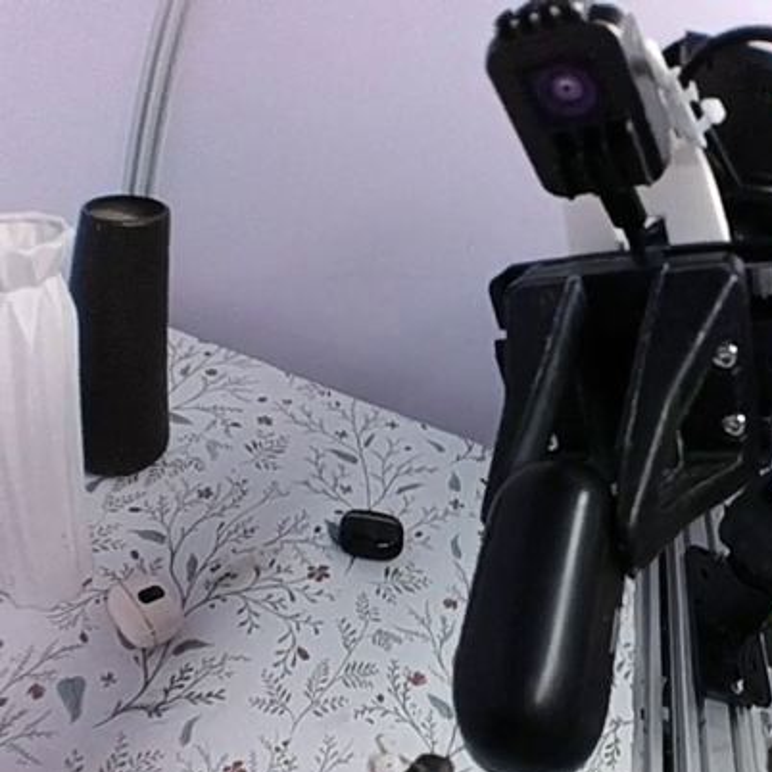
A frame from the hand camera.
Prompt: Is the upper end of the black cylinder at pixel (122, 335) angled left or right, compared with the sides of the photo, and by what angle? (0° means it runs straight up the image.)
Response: 3° left.

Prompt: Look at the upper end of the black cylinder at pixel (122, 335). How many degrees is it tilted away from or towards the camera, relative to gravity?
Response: 3° away from the camera.

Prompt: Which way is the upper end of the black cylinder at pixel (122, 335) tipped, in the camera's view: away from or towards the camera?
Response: Towards the camera.

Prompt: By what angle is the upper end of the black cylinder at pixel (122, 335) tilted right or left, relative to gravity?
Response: 5° left.

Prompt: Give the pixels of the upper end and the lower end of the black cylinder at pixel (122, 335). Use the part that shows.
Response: (121, 197) and (134, 473)

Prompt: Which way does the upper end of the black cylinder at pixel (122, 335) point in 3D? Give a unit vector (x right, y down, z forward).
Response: x=0.12, y=-0.88, z=-0.46

